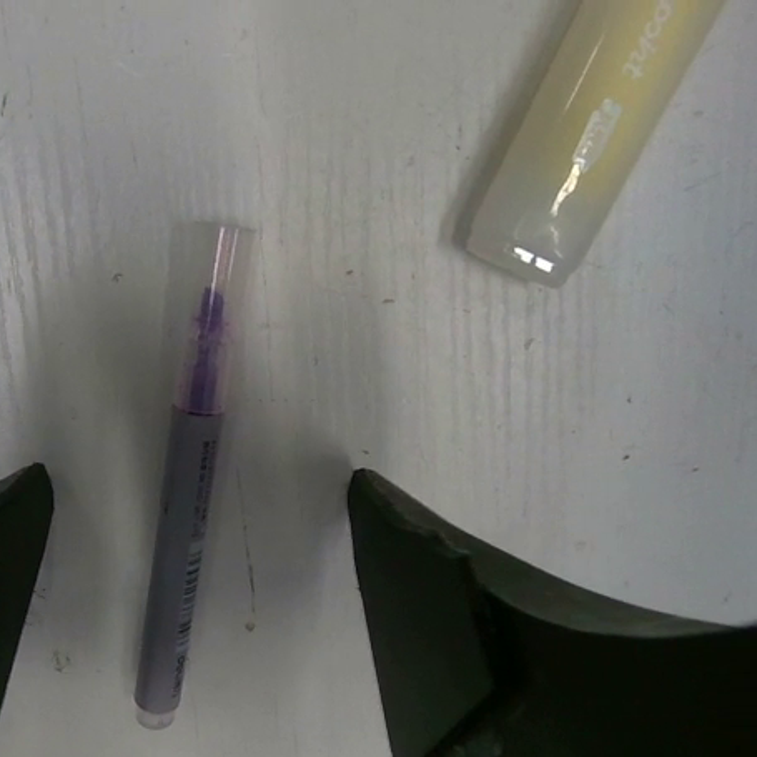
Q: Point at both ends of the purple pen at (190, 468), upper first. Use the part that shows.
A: (225, 225) and (152, 728)
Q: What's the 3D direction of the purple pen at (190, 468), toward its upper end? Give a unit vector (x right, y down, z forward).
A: (0.19, -0.97, -0.15)
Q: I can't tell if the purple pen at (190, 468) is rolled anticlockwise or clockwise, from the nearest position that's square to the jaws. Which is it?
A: Clockwise.
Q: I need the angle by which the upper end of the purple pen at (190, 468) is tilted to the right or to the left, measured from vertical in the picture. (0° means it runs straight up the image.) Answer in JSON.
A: {"direction": "right", "degrees": 8}
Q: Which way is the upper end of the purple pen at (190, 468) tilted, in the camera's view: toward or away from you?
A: Toward.
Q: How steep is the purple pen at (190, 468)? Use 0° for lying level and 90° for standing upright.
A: 2 deg.
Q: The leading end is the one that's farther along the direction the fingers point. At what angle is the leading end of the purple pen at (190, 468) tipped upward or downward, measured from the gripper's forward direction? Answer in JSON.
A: {"direction": "up", "degrees": 53}
